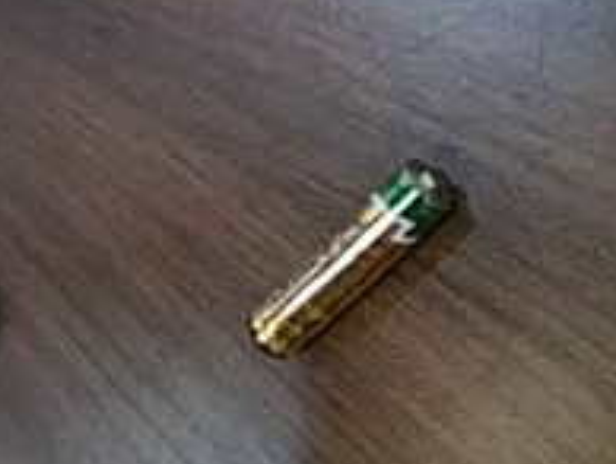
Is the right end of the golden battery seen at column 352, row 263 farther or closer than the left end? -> Closer.
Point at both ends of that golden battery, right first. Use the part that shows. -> column 442, row 175 and column 259, row 347
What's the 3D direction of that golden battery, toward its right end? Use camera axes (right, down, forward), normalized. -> x=0.64, y=-0.60, z=-0.48
